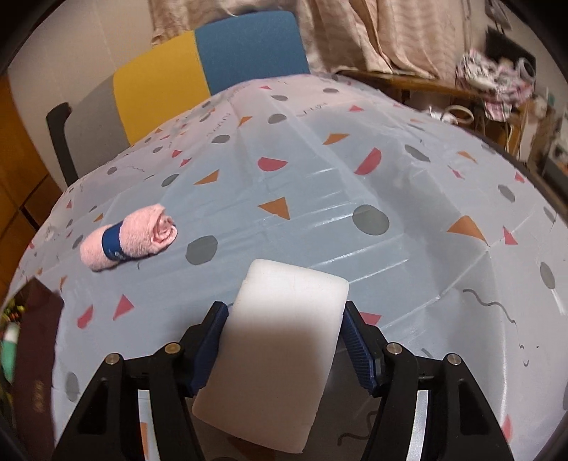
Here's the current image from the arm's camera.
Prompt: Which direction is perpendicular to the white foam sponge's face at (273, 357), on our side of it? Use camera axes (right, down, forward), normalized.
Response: x=-0.05, y=-0.68, z=-0.73

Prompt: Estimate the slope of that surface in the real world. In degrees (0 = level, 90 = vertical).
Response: 7 degrees

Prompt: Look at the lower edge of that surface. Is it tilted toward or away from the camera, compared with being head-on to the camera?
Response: Toward the camera

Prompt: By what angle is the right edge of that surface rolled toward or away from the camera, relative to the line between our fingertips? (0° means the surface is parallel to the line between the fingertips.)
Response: Toward the camera by 3 degrees

